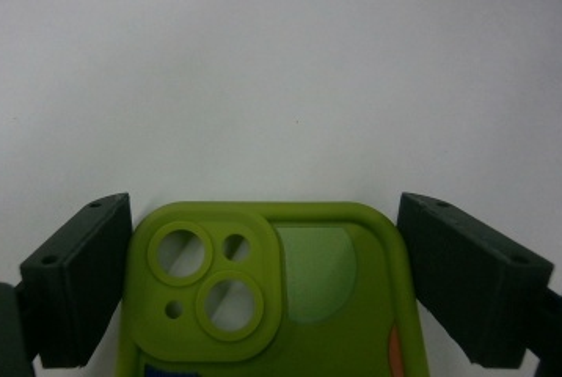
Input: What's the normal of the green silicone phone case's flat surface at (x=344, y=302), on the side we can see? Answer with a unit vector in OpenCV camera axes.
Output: (0.14, -0.30, -0.94)
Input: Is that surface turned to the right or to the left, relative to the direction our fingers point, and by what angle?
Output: 1 degree right
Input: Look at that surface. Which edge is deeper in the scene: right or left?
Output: right
